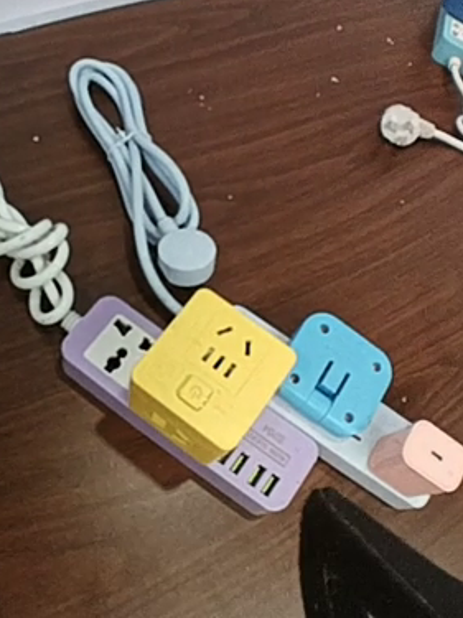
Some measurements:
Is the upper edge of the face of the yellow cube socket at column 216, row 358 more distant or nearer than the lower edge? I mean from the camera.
More distant.

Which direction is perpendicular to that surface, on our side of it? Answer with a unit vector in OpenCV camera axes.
(0.20, -0.39, -0.90)

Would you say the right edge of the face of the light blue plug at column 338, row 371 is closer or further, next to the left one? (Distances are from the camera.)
Further.

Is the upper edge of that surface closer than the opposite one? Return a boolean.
False

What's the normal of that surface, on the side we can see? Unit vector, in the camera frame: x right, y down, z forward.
(0.22, -0.33, -0.92)

